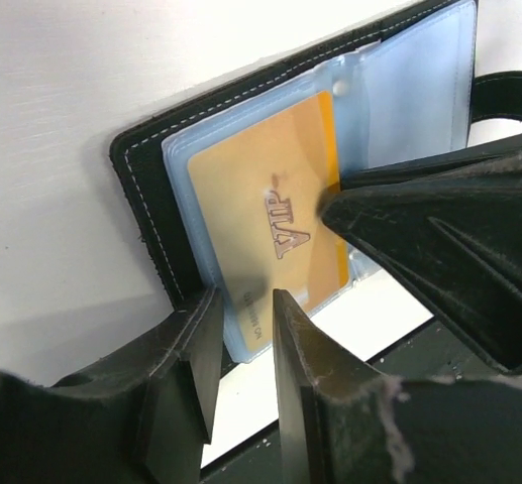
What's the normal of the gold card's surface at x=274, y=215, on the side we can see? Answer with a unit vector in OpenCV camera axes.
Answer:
[0.56, 0.38, -0.74]
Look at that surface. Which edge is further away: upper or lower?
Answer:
Lower
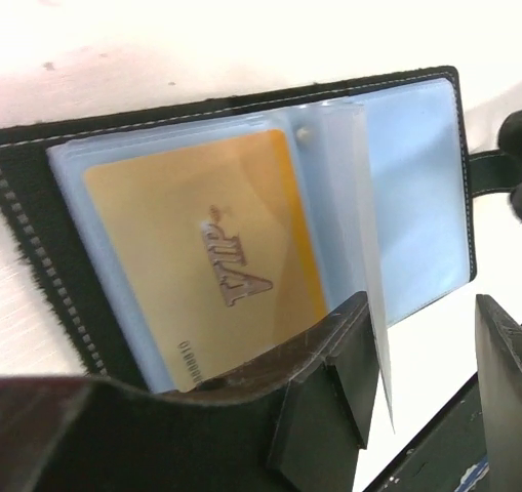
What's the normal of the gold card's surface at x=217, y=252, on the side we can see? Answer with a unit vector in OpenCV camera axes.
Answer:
[0.39, 0.22, -0.89]
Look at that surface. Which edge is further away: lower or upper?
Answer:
Lower
